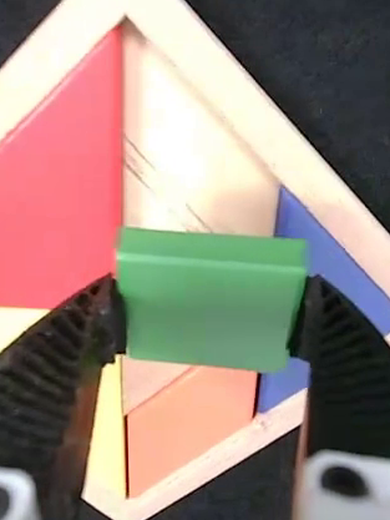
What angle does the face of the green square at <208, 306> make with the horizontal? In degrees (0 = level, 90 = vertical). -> 10°
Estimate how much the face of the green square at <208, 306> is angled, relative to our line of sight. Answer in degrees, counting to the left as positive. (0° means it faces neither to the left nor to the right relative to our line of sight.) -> 6
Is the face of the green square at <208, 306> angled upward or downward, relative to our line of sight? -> Down
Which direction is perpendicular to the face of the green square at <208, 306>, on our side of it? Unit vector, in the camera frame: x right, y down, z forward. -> (-0.10, 0.61, -0.79)
